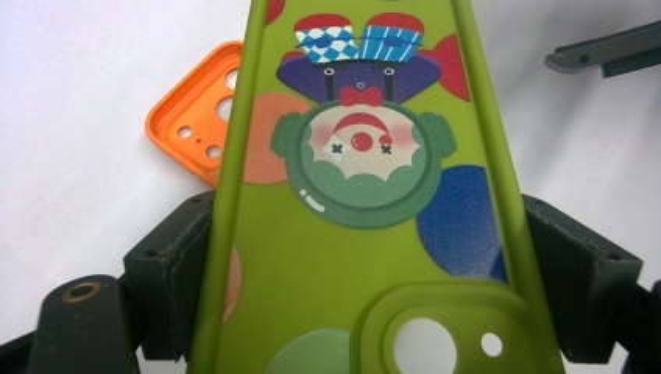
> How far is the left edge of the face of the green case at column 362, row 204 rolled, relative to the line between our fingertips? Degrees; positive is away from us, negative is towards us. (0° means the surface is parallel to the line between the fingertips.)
2
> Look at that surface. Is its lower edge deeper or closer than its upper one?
Closer.
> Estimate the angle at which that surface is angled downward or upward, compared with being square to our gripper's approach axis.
Upward by 41°.
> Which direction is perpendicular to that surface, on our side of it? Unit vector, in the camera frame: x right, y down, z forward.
(-0.03, -0.39, -0.92)
